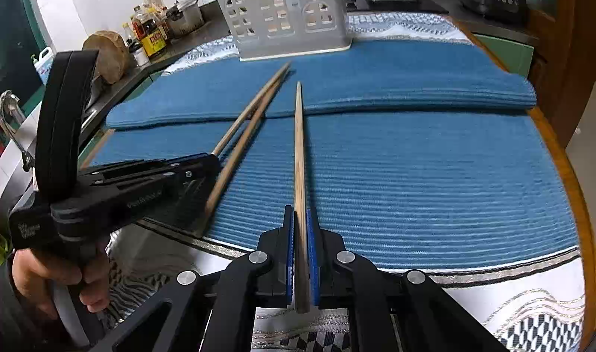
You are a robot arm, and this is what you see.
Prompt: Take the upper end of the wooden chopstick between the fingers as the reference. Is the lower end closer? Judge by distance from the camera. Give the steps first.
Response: Ends: lower column 301, row 313; upper column 298, row 82
Axis, upper to lower (right, down, forward): x=0.00, y=0.72, z=-0.69
Result: Yes

